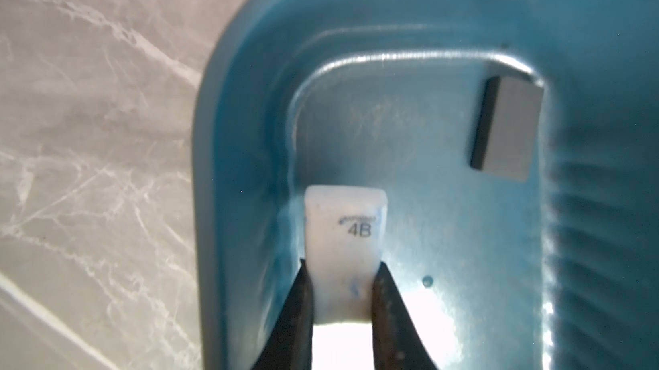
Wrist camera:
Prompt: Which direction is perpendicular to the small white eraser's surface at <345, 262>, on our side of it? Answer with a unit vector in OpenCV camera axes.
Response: x=-0.07, y=0.38, z=-0.92

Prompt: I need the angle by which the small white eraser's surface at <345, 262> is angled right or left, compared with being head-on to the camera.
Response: Left by 1 degree

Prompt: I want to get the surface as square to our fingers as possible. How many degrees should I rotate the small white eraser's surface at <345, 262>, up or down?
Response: Turn it down by 16 degrees

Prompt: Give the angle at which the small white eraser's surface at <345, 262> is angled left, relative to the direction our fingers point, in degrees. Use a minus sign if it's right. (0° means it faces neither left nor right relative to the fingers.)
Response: 1

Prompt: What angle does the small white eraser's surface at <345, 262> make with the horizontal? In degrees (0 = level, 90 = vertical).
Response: 10 degrees

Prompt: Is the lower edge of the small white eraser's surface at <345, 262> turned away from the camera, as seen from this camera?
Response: Yes

